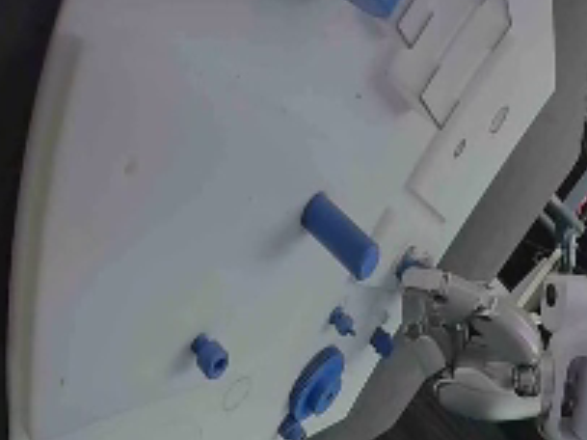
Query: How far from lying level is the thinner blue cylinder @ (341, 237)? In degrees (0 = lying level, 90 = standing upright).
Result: 88 deg
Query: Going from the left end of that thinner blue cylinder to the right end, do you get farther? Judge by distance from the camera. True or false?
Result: False
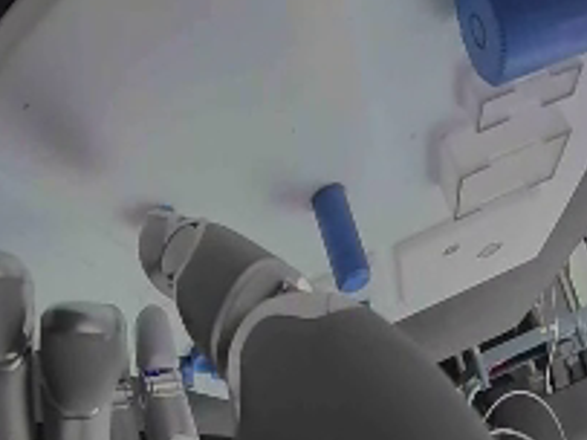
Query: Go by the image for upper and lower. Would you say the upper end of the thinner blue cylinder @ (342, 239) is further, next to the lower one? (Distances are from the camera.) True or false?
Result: True
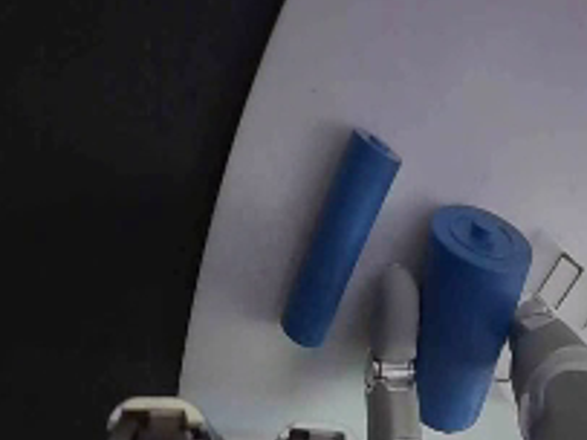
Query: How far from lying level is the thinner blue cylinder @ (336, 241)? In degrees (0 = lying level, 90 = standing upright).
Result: 2 deg
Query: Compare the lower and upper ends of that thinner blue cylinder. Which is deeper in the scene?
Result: Lower
